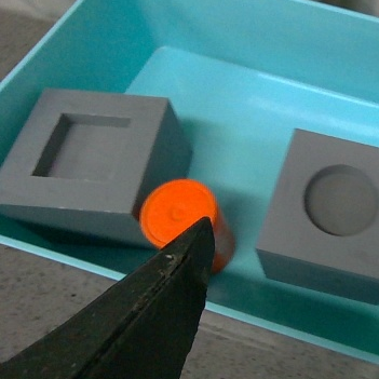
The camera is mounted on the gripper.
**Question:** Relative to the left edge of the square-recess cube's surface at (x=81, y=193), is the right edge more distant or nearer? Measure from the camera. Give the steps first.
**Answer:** Normal (right, down, forward): (-0.21, -0.43, -0.88)
Result: Nearer.

